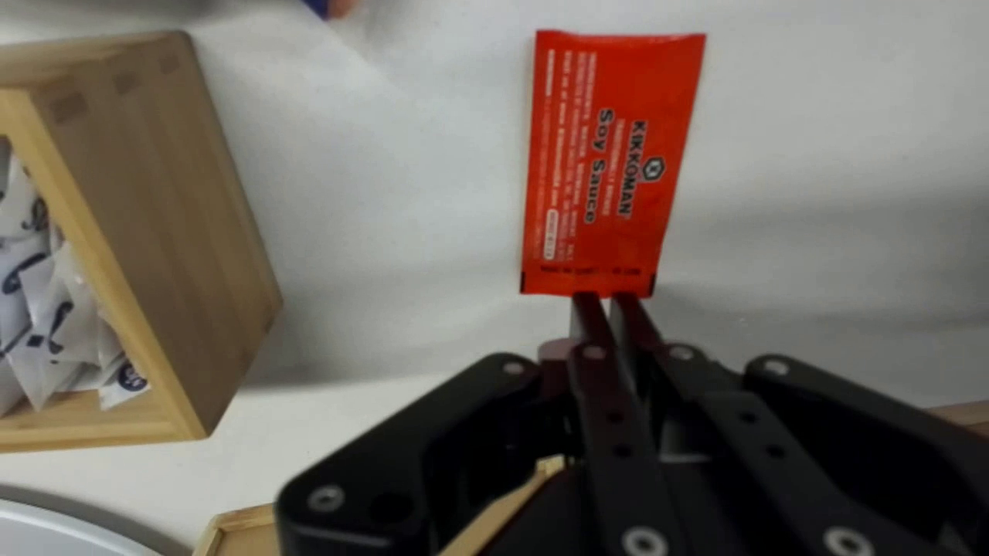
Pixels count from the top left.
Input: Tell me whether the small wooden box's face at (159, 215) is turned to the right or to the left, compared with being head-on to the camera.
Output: To the right
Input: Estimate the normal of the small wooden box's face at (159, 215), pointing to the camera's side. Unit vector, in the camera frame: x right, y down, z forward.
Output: [1.00, -0.06, -0.05]
